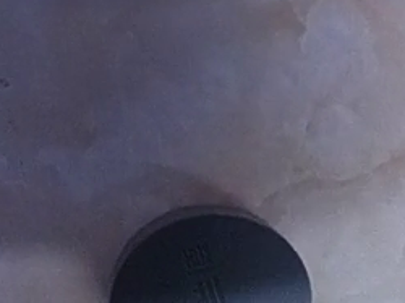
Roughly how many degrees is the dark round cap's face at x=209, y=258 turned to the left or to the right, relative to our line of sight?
right by 8 deg

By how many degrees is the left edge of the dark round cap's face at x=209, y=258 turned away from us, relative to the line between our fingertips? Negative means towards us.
-8

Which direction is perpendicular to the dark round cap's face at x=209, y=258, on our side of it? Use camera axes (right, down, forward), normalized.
x=0.13, y=0.02, z=-0.99

